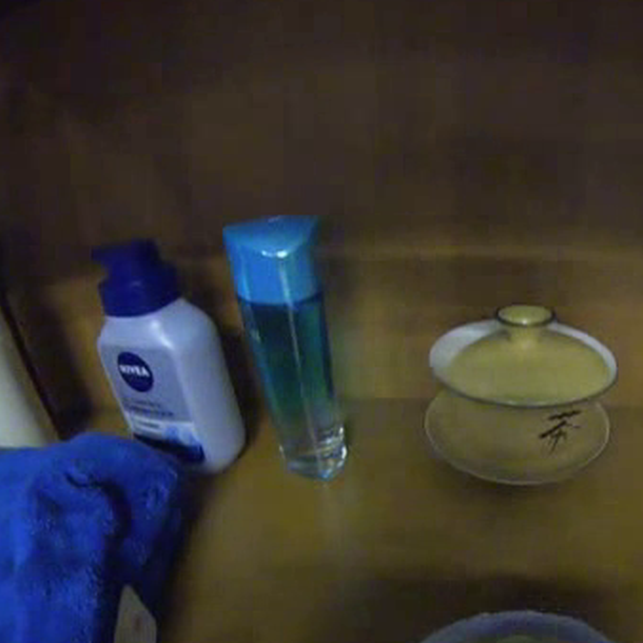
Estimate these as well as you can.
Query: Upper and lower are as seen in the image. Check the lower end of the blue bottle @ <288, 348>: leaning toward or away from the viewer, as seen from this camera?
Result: away
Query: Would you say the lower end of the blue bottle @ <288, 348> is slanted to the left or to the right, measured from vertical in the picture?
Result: right
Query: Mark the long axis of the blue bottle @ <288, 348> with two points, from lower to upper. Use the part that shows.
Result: <322, 479> and <263, 218>
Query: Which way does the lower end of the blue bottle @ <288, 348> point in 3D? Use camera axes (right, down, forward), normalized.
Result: [0.16, 0.90, 0.40]
